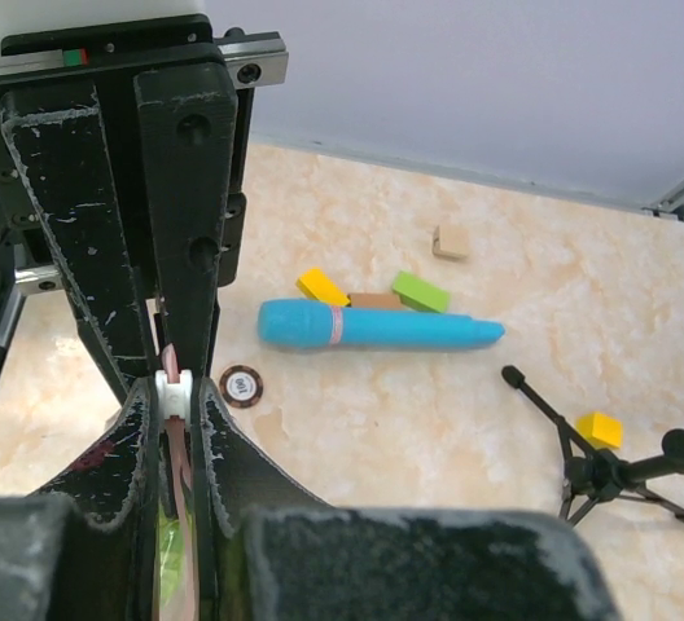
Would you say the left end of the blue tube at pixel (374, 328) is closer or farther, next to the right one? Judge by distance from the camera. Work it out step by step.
Ends: left (258, 321); right (504, 337)
Axis, right to left (right, down, forward): [-0.92, -0.07, -0.39]
Result: closer
